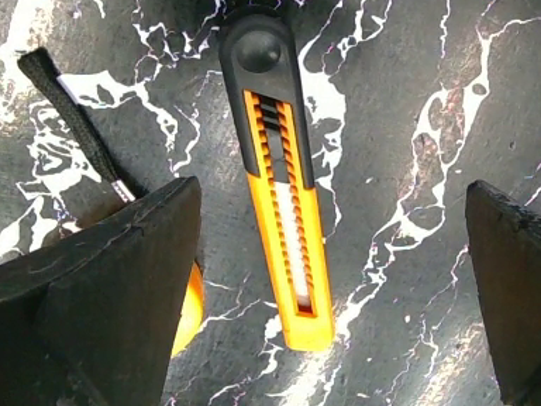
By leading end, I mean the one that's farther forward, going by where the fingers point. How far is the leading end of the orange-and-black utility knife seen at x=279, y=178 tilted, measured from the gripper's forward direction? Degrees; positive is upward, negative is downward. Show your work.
Ends: upper x=249, y=13; lower x=311, y=351
Axis, lower to upper (right, down, forward): (-0.16, -0.78, -0.61)
Fingers: (0.08, -0.85, 0.52)
Result: 71

